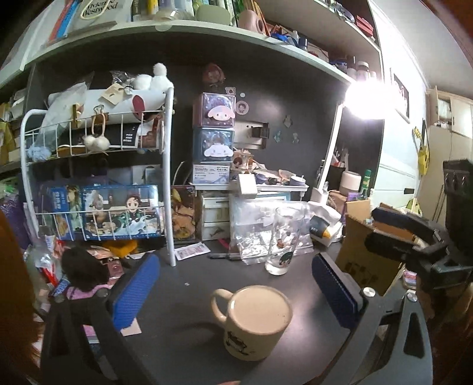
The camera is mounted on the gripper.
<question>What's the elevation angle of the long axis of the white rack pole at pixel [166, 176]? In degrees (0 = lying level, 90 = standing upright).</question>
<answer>89 deg</answer>
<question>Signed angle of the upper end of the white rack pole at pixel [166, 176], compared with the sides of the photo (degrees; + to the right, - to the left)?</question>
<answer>-1</answer>
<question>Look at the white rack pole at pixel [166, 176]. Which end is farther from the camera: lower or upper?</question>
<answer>lower</answer>
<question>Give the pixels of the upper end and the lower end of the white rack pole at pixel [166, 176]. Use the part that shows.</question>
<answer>[171, 87] and [173, 266]</answer>
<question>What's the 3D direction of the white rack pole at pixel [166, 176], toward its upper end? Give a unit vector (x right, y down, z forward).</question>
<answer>(0.09, -0.95, -0.31)</answer>
